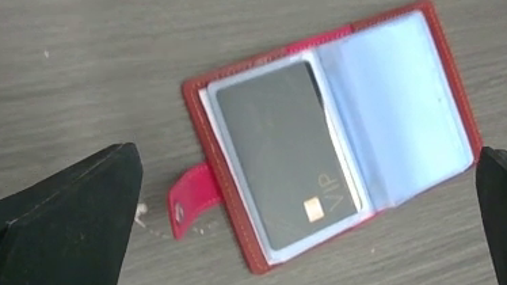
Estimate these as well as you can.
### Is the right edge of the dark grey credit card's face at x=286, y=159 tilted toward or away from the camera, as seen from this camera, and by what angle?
19° away from the camera

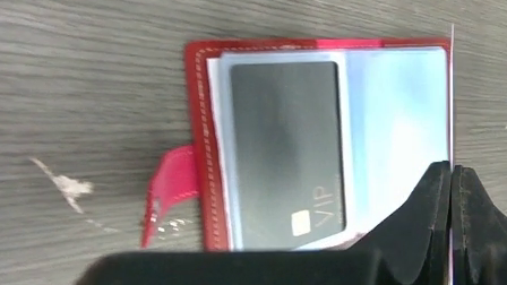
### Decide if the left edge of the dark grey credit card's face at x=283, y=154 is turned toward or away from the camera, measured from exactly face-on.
toward the camera

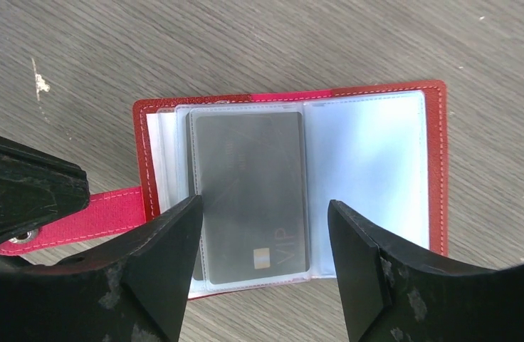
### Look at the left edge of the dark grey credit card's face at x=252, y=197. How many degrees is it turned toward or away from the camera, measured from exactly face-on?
1° toward the camera

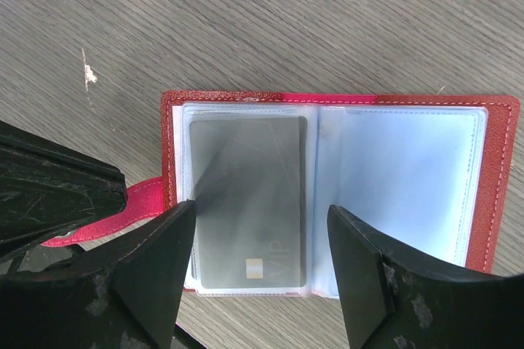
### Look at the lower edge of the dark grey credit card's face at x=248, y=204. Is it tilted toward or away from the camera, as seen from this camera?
away from the camera

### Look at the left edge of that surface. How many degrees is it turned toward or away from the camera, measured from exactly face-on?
5° away from the camera

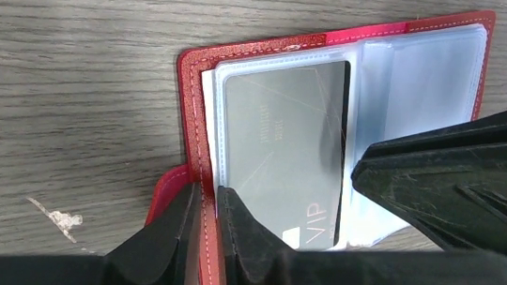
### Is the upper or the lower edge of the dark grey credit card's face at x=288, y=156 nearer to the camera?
the upper edge

